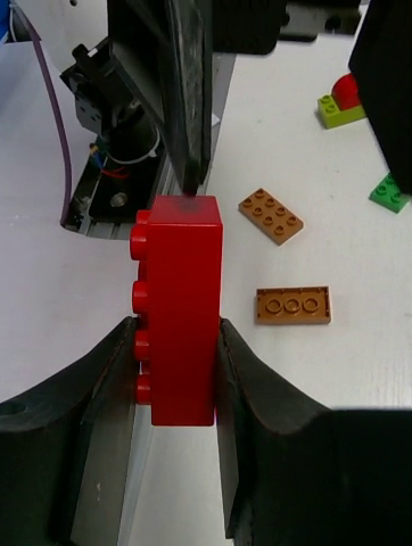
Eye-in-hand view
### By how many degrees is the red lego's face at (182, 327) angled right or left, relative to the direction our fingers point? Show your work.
Normal (right, down, forward): x=0.05, y=0.37, z=-0.93
Fingers: x=-0.01, y=-0.77, z=0.64
Result: right by 2°

